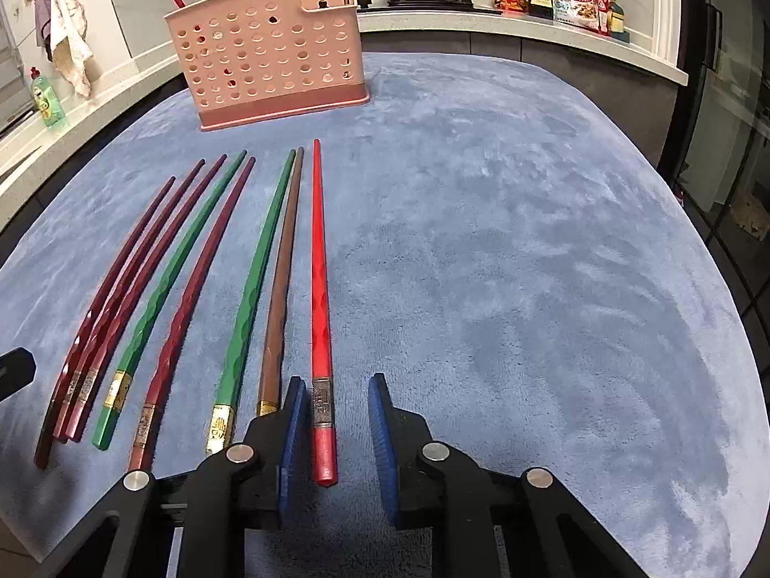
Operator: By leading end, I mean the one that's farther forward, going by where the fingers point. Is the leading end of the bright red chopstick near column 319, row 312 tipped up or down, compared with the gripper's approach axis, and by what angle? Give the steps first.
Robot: Ends: upper column 317, row 139; lower column 325, row 486
Axis, lower to upper (right, down, forward): x=-0.14, y=-0.76, z=0.63
Fingers: x=-0.13, y=-0.22, z=0.97
Result: Up by 37 degrees
